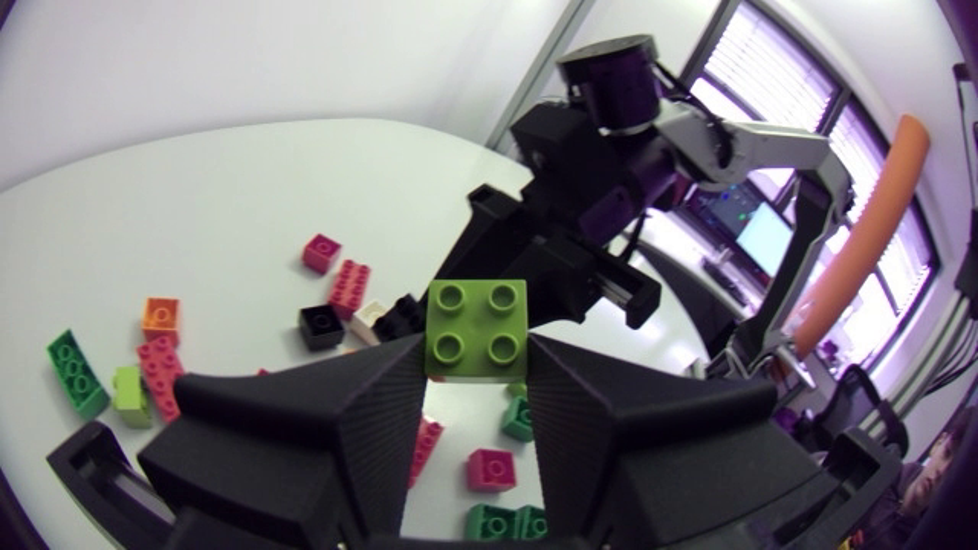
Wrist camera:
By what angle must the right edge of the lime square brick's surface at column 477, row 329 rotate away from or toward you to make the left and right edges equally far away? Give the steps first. Normal (right, down, forward): (0.04, -0.39, -0.92)
Result: turn it toward me by 1°
